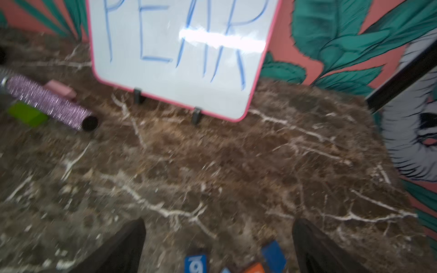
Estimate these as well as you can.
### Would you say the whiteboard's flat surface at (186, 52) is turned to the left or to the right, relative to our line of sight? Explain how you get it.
Normal (right, down, forward): x=-0.13, y=0.37, z=-0.92
Result: left

